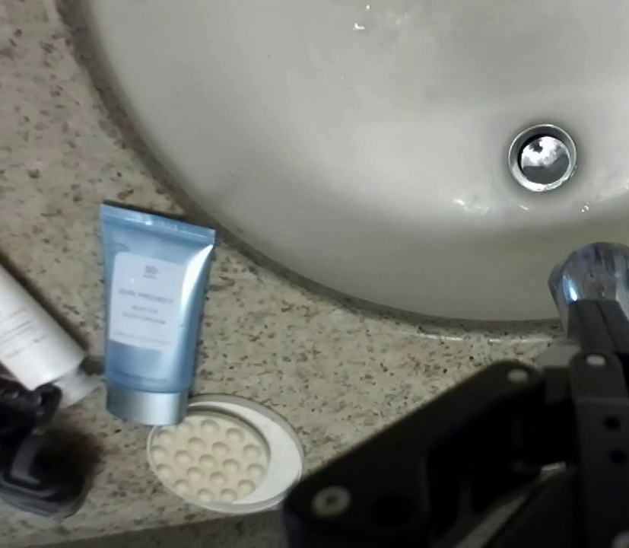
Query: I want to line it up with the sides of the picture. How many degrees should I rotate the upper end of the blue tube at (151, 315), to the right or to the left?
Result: turn it to the left by 2 deg
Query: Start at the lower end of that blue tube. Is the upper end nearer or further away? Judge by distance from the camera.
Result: nearer
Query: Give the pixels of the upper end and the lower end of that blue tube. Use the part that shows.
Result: (155, 207) and (147, 427)
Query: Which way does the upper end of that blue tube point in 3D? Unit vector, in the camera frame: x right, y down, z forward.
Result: x=0.12, y=-0.92, z=-0.37
